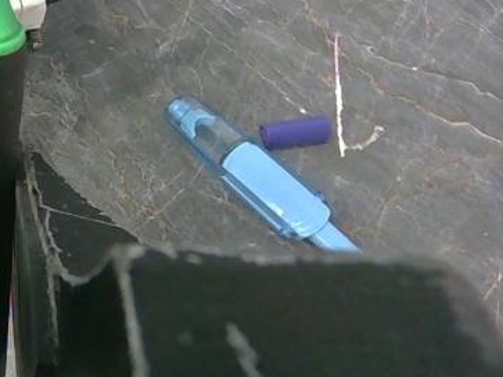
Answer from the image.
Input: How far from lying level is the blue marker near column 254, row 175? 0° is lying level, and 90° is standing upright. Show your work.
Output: Ends: right column 351, row 256; left column 169, row 104
Axis, left to right (right, down, forward): [0.74, 0.66, -0.08]
Up: [0.18, -0.28, -0.94]
Result: 2°
